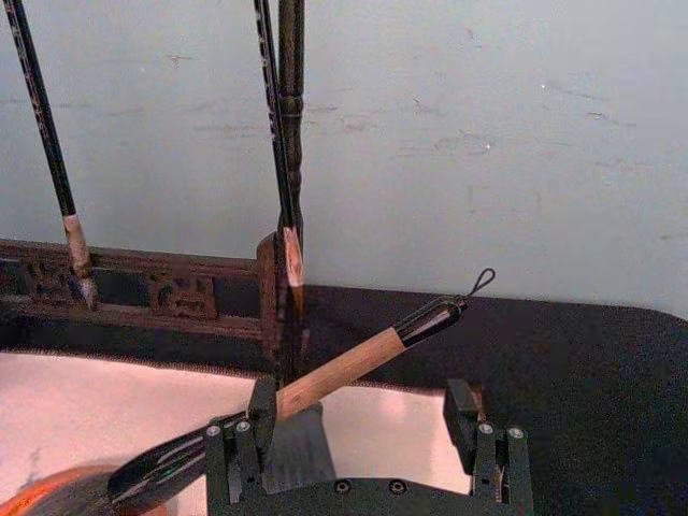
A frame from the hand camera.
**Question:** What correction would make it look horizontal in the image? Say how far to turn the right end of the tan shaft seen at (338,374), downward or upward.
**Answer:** Turn it down by 29°

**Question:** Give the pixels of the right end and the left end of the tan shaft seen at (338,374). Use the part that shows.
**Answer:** (400,339) and (273,409)

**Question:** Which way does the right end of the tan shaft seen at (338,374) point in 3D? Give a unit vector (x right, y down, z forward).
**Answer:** [0.88, -0.48, 0.04]

